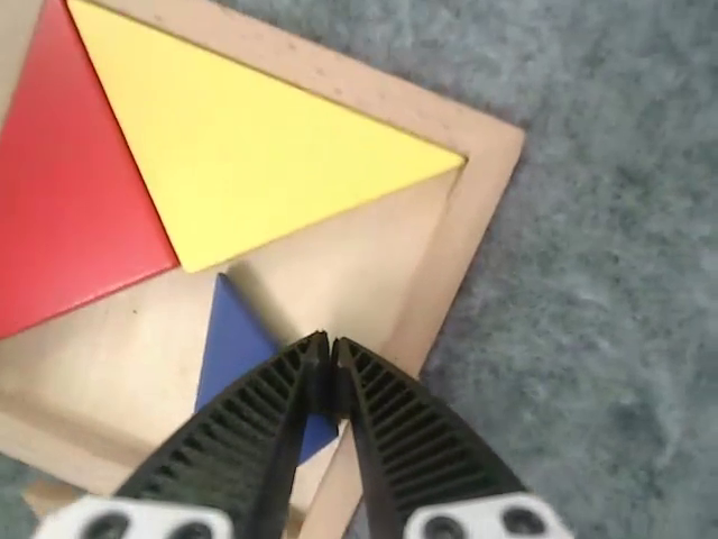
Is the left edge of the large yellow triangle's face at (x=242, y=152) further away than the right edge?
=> yes
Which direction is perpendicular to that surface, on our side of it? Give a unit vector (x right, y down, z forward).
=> x=-0.08, y=0.12, z=-0.99
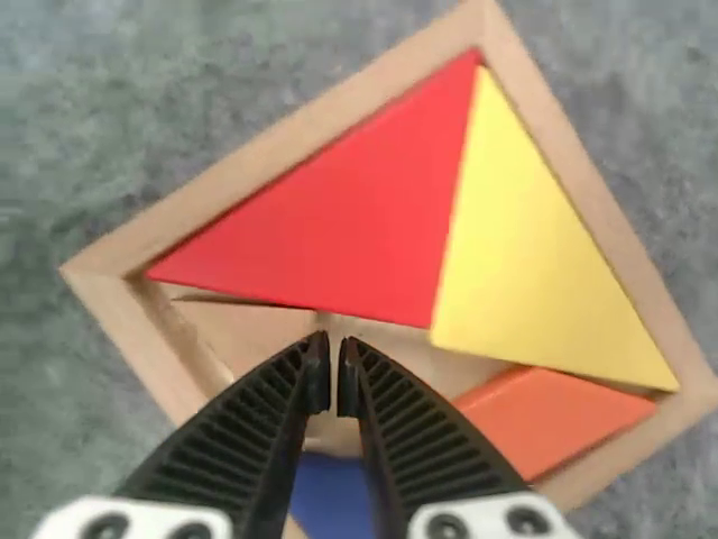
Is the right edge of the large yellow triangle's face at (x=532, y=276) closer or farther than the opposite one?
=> farther
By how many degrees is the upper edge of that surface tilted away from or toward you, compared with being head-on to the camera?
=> toward me by 4 degrees
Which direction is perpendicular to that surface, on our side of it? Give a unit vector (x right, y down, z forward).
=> x=0.11, y=0.06, z=-0.99
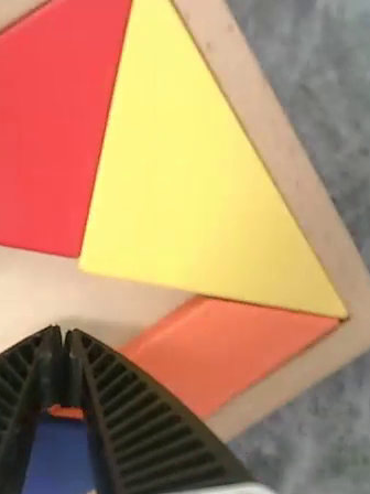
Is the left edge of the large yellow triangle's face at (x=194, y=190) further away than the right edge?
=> no
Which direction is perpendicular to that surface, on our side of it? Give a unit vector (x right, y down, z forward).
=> x=0.29, y=0.15, z=-0.94
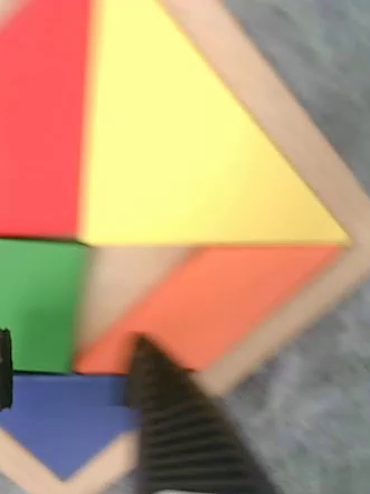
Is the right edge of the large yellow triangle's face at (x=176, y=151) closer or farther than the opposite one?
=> farther
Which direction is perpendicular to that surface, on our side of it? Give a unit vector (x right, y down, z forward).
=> x=0.27, y=0.24, z=-0.93
